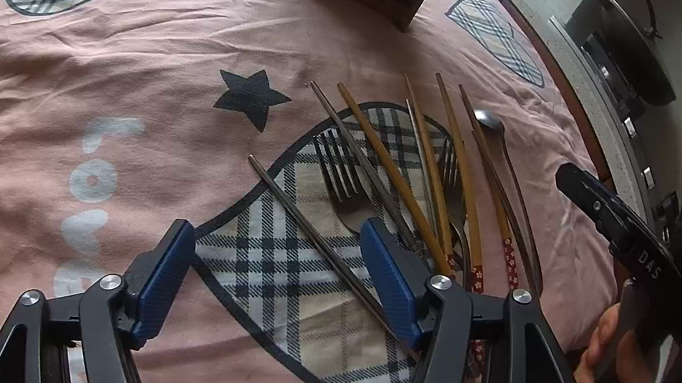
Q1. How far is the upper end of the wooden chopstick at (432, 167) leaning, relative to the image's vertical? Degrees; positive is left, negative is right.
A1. 13

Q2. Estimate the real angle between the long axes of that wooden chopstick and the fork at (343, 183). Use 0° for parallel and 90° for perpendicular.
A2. 20°

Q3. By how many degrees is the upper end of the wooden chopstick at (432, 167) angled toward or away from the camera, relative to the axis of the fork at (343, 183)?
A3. Away from the camera by 14°

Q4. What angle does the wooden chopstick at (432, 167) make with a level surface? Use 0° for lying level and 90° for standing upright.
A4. 0°

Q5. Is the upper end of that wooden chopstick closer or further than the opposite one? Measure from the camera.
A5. Further

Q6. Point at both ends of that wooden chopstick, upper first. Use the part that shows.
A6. (405, 74) and (448, 262)

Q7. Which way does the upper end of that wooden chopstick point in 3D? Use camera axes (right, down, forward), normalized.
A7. [-0.08, -0.93, 0.36]

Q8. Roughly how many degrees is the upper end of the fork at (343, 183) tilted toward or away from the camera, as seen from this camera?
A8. Away from the camera by 14°

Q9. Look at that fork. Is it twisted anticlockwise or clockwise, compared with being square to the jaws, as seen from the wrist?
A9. Anticlockwise

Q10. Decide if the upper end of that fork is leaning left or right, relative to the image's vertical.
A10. Left

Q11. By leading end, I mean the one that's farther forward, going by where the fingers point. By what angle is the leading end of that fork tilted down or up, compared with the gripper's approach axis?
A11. Up by 47°

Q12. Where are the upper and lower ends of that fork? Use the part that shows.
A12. (321, 133) and (364, 234)

